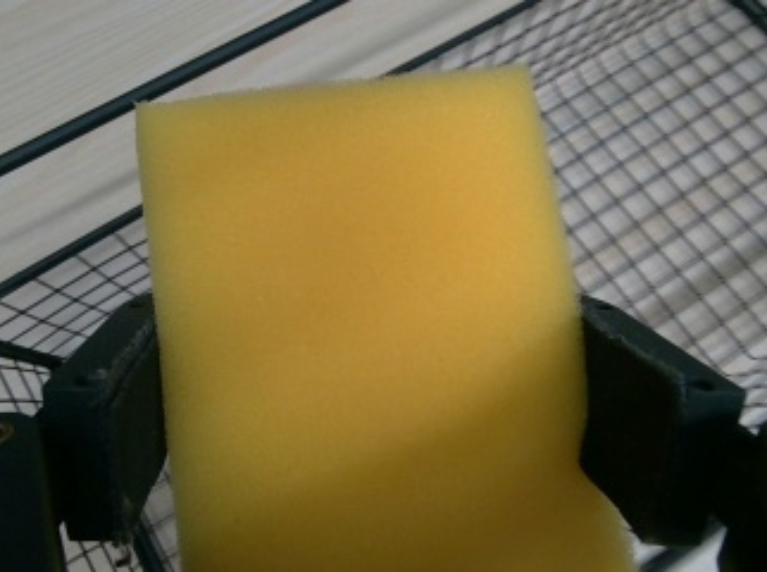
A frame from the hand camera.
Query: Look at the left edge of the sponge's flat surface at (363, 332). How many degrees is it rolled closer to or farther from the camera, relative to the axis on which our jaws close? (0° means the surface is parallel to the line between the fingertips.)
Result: 3 degrees closer
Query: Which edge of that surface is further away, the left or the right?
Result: right
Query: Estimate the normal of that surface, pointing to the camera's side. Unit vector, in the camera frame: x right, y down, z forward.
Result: (0.18, -0.07, -0.98)
